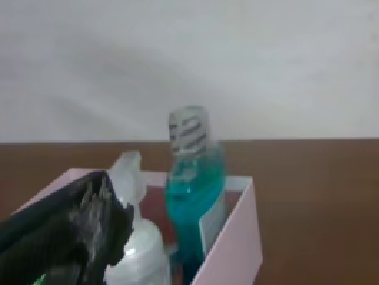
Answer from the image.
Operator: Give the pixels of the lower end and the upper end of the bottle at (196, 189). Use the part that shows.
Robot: (198, 281) and (194, 106)
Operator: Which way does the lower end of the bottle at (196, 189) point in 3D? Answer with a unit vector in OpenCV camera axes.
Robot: [0.05, 0.97, 0.24]
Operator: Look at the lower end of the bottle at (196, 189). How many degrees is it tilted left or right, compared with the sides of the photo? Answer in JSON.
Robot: {"direction": "right", "degrees": 1}
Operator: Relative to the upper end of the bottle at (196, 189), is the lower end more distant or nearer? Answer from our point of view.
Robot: more distant
